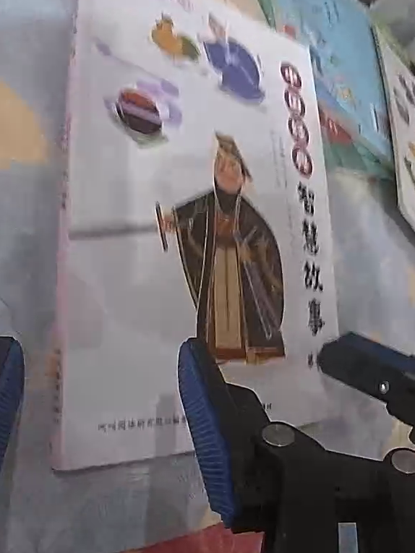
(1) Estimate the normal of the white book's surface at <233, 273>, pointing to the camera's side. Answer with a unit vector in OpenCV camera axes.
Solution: [0.71, -0.17, -0.68]
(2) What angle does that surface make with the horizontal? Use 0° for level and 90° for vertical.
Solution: 1 deg
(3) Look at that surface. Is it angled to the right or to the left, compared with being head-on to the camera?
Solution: Right
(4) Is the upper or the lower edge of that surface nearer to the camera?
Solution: Lower
